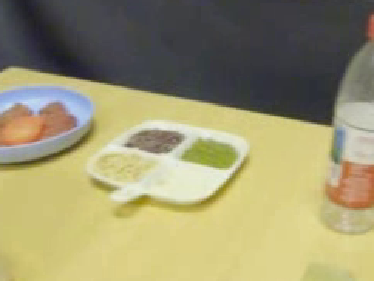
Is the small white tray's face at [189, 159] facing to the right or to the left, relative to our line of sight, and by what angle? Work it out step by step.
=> Normal (right, down, forward): x=-0.01, y=-0.86, z=-0.50
Result: Left by 1 deg.
